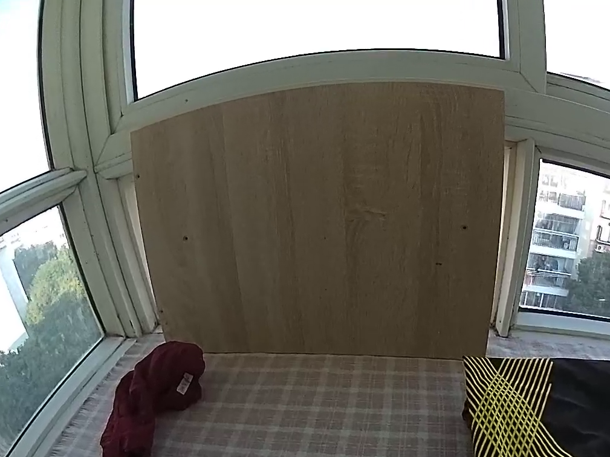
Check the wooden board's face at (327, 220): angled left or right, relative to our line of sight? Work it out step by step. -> Normal (right, down, forward): (-0.25, 0.15, -0.96)
Result: left
